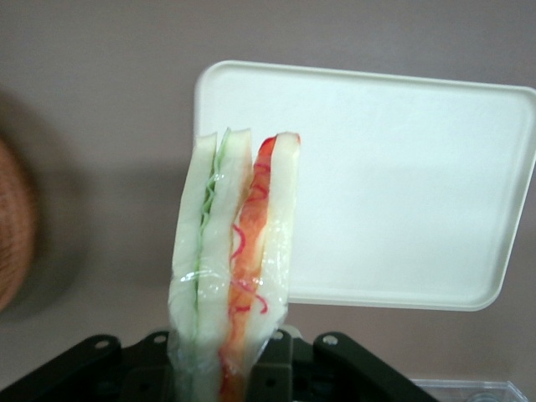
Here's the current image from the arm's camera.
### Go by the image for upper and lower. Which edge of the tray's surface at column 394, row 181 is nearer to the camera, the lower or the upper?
upper

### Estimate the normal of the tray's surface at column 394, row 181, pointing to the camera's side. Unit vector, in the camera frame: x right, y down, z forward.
x=0.01, y=0.22, z=-0.98

